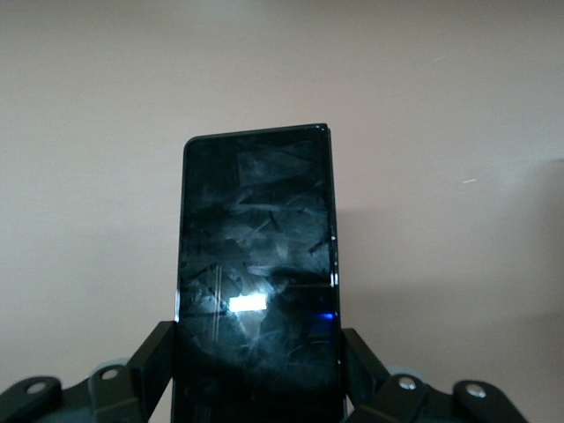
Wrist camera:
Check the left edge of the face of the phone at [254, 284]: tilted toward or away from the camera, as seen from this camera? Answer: away
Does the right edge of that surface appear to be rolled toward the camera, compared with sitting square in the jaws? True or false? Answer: true
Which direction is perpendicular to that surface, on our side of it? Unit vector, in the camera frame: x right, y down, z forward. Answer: [-0.16, -0.25, -0.96]
